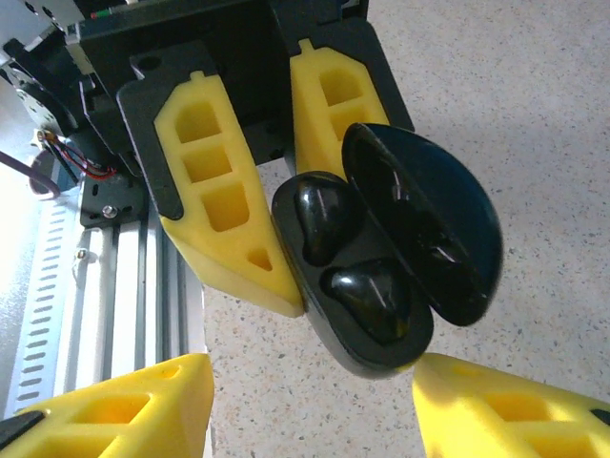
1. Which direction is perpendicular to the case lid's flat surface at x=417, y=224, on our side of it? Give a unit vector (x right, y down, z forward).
x=-0.88, y=0.34, z=-0.33
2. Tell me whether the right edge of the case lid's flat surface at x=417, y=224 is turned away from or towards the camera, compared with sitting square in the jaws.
Towards
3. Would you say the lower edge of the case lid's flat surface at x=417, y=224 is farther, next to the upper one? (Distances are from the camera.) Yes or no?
Yes
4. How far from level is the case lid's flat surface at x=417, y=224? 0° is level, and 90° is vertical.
78 degrees
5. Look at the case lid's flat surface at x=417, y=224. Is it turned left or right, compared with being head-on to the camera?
Left
